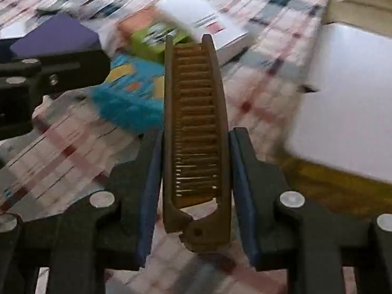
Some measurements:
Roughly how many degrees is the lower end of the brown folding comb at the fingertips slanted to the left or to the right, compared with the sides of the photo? right by 1°
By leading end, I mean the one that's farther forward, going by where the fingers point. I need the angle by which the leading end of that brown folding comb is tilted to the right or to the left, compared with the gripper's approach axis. left by 1°
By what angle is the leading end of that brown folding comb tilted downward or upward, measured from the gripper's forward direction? up by 33°
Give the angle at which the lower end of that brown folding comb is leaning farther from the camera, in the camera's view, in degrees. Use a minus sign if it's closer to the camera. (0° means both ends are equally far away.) -29
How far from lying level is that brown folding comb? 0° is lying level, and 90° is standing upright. 11°
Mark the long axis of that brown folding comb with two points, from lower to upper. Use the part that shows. (x=197, y=252) and (x=194, y=35)
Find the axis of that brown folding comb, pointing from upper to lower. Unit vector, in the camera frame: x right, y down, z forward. [0.01, 0.90, -0.43]
